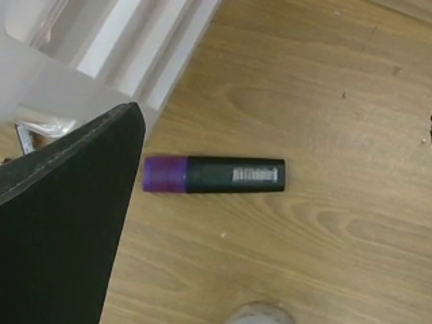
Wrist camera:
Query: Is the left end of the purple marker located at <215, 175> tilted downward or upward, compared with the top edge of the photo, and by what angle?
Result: Up by 1 deg
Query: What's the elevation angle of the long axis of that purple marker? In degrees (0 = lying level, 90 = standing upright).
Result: 2 deg
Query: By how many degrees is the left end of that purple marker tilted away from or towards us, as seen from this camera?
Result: Away by 6 deg
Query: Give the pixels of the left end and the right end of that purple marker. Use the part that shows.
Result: <143, 174> and <285, 176>
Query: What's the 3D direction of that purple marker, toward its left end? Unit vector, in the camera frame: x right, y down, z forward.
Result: (-0.99, -0.03, 0.10)
